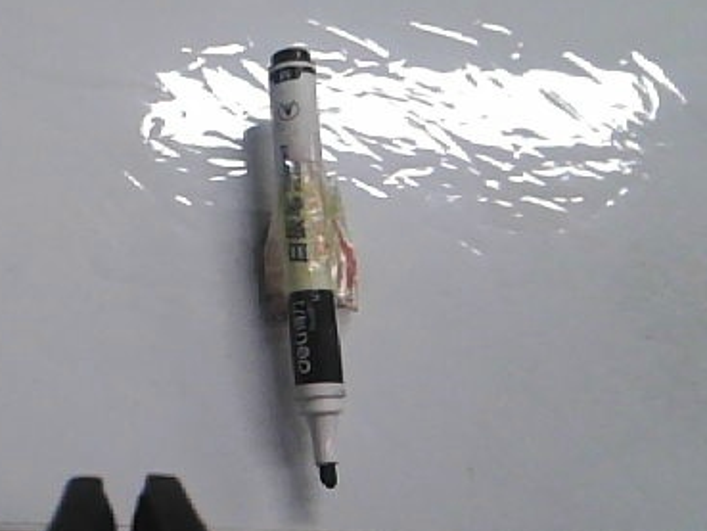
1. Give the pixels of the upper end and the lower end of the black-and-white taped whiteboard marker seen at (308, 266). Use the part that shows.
(292, 46) and (326, 486)
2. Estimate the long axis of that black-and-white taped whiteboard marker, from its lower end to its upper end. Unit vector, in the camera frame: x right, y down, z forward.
(-0.08, -0.97, 0.22)
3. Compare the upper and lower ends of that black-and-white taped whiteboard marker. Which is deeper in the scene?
upper
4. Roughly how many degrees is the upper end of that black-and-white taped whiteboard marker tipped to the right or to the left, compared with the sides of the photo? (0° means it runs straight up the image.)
left by 4 degrees
